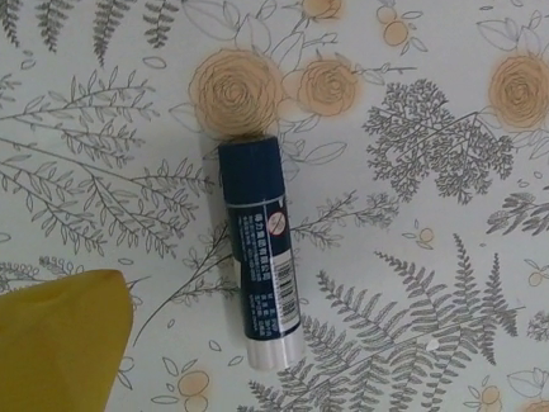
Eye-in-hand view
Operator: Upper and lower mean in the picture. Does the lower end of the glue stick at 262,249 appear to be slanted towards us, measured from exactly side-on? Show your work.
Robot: Ends: lower 280,370; upper 246,139
Axis, upper to lower (right, down, forward): x=0.15, y=0.96, z=0.24
Result: no
